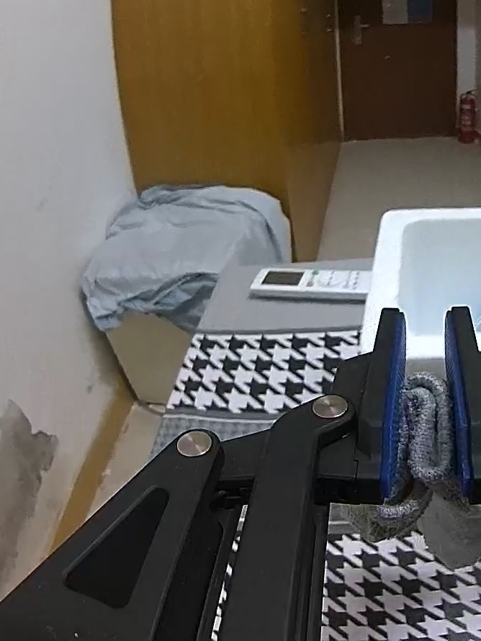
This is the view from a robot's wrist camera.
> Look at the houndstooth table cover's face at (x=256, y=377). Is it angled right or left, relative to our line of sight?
left
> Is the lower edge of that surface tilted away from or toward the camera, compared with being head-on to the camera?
toward
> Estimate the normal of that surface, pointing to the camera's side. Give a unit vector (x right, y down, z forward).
x=-0.22, y=-0.79, z=-0.58
